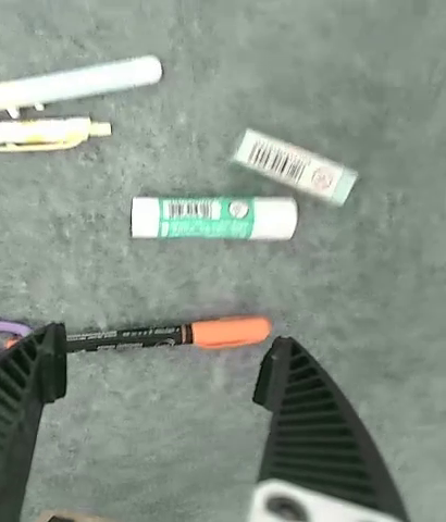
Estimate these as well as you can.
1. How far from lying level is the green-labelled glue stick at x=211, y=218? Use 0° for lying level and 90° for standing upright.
1 deg
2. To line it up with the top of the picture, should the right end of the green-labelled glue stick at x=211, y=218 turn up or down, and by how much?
0 deg
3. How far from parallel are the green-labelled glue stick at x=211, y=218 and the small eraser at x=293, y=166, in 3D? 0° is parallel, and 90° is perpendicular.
22 deg
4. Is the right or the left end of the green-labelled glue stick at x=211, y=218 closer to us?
Left
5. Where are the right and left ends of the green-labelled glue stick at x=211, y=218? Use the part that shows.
x=298, y=219 and x=131, y=218
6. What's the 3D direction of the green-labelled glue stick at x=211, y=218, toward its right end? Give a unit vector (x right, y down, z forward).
x=0.97, y=0.00, z=0.25
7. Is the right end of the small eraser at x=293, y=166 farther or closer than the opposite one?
Farther
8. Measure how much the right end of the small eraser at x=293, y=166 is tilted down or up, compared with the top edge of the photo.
Down by 22 deg
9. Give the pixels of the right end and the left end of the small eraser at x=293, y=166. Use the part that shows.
x=351, y=190 and x=238, y=144
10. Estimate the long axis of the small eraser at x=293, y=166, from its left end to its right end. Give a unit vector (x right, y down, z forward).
x=0.90, y=0.37, z=0.23
